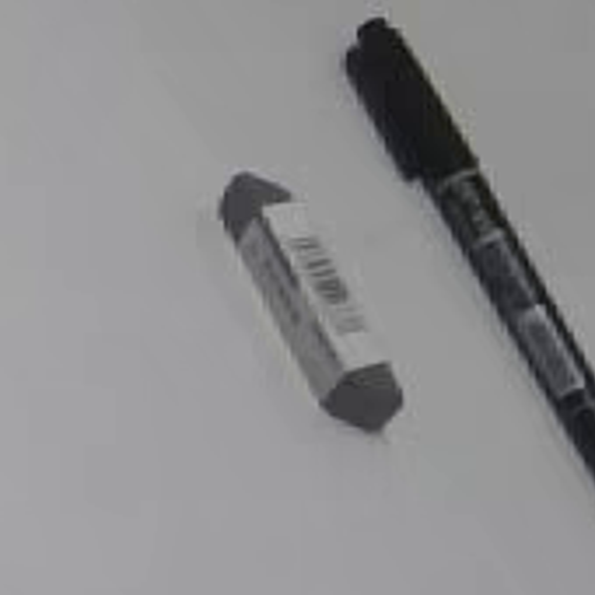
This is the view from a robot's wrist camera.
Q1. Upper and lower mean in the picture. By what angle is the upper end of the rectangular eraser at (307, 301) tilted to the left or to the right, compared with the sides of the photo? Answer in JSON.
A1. {"direction": "left", "degrees": 30}

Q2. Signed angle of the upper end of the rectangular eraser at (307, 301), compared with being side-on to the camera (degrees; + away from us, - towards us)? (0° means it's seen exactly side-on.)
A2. 23

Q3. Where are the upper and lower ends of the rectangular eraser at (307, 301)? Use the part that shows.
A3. (236, 176) and (379, 428)

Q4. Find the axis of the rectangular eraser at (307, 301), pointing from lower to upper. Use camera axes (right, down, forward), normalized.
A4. [-0.43, -0.81, 0.39]

